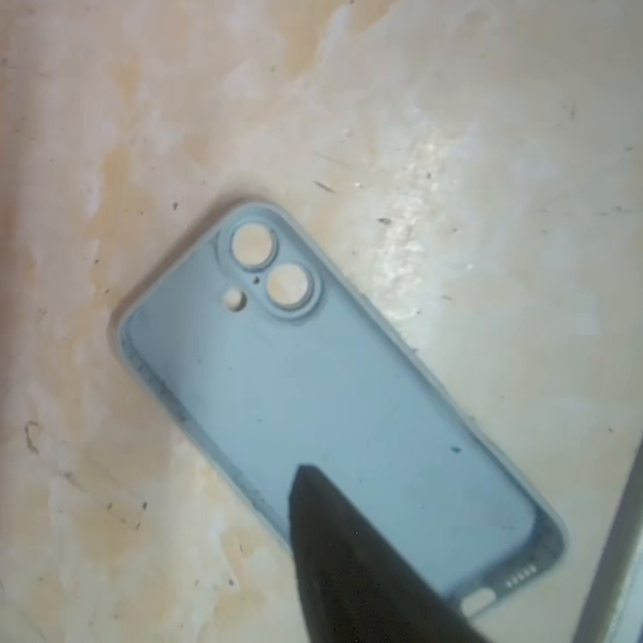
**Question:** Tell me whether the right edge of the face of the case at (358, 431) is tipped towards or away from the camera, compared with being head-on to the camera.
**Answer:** away

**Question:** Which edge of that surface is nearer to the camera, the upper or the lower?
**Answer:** upper

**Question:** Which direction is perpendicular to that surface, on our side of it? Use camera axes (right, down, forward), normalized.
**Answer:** (0.19, 0.27, -0.94)

